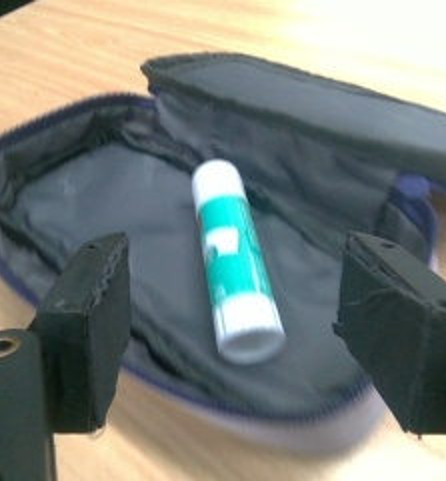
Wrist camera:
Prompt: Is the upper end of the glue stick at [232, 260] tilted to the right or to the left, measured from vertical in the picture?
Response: Left

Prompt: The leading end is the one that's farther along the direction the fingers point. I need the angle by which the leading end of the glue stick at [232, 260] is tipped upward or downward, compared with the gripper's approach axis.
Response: Up by 30 degrees

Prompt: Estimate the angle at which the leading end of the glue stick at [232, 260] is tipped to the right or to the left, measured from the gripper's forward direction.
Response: Left by 8 degrees

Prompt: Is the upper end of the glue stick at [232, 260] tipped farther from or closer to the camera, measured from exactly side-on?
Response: Farther

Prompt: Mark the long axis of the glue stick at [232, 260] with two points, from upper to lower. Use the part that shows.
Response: [210, 160] and [254, 364]

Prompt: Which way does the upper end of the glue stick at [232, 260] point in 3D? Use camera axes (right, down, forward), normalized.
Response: (-0.15, -0.74, 0.66)

